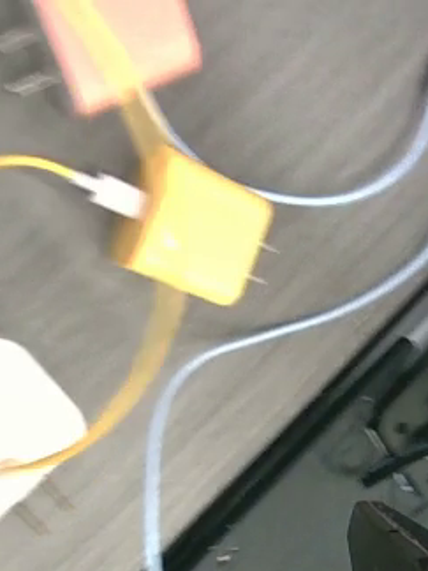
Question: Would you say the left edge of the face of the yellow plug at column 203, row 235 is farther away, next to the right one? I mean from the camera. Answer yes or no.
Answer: No

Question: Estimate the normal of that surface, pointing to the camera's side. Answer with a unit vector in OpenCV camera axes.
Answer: x=0.45, y=0.13, z=-0.88

